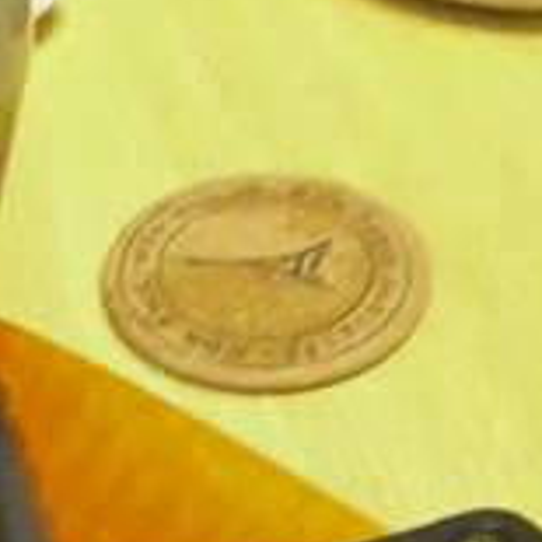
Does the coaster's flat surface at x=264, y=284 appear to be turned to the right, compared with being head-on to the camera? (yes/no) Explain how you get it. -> Normal (right, down, forward): [0.11, -0.66, -0.75]
Result: yes
